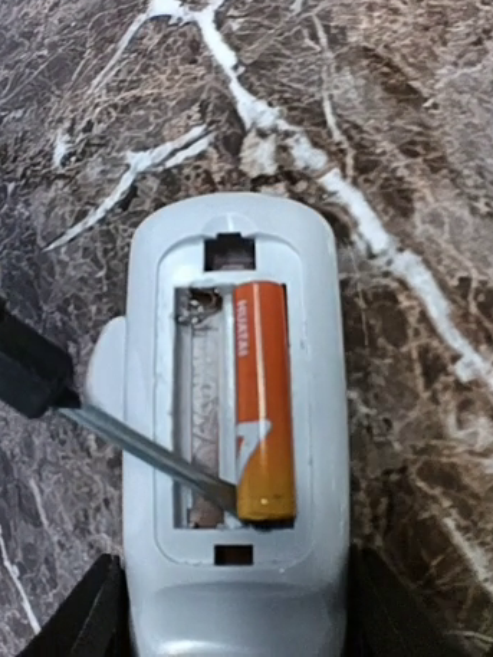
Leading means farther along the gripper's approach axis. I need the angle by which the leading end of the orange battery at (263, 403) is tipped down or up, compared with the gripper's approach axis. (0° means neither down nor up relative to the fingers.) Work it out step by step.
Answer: Ends: upper (260, 282); lower (264, 524)
Axis, lower to upper (right, down, forward): x=-0.02, y=-0.94, z=0.34
Fingers: x=-0.03, y=-0.43, z=0.90
Result: 45° up.
